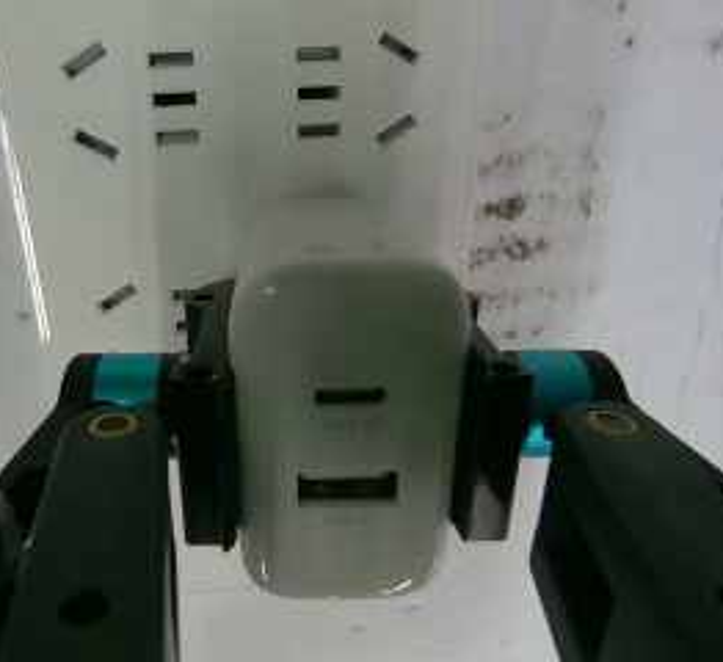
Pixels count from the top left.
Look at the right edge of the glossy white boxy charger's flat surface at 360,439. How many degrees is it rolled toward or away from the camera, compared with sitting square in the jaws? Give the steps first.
Normal (right, down, forward): x=0.24, y=0.33, z=-0.91
Line between the fingertips: x=0.99, y=0.01, z=0.16
Result: away from the camera by 5 deg
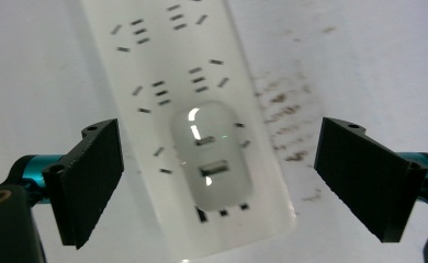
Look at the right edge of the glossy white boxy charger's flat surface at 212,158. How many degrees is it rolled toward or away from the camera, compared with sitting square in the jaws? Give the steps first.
Normal (right, down, forward): x=0.01, y=0.04, z=-1.00
Line between the fingertips: x=1.00, y=0.01, z=0.09
Result: toward the camera by 4 deg
